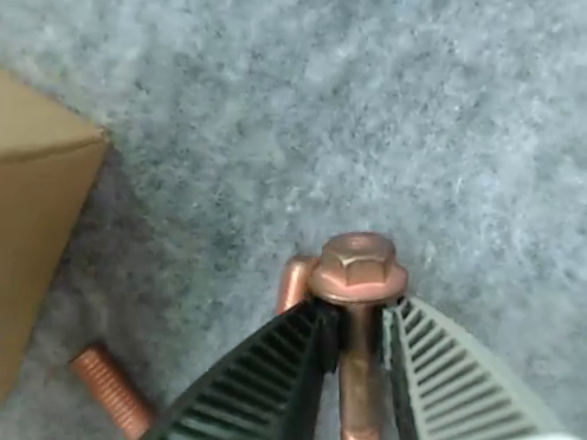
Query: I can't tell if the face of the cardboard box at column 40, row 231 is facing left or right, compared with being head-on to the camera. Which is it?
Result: right
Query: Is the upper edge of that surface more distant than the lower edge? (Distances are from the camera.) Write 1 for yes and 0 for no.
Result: 0
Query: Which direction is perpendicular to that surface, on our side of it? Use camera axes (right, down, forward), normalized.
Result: x=0.86, y=0.51, z=-0.08
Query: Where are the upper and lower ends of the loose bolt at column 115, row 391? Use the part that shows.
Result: column 83, row 349 and column 146, row 432
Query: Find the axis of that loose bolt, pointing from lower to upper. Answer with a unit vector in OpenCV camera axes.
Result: x=-0.56, y=-0.83, z=-0.01
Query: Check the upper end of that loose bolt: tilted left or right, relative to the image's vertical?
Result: left
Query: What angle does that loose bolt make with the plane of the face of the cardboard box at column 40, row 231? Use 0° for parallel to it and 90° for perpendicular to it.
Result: 64 degrees
